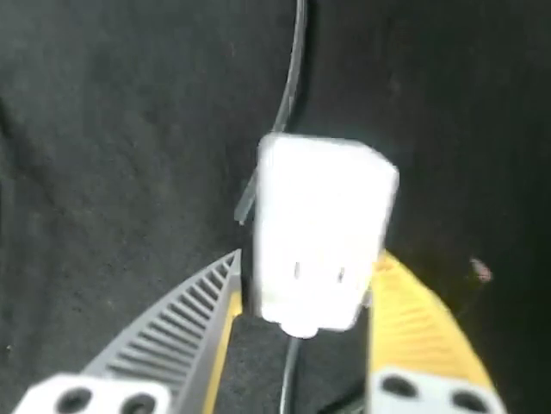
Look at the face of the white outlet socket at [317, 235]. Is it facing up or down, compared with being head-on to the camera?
Down.
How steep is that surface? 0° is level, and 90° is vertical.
6 degrees.
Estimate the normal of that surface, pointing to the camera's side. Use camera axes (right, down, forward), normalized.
x=-0.08, y=0.31, z=-0.95
